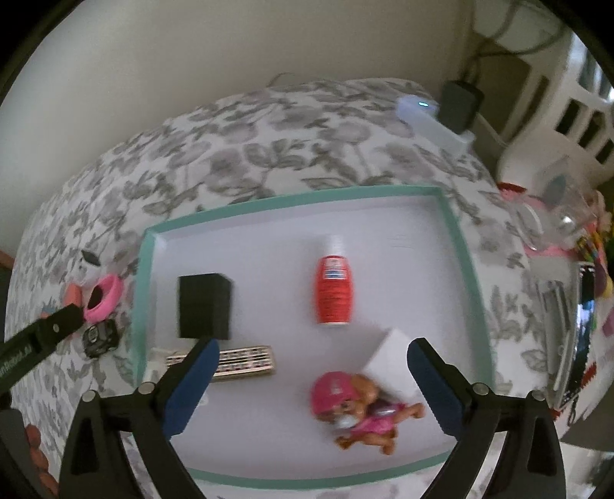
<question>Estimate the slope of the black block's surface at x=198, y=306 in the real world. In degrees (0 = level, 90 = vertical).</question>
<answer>6°</answer>
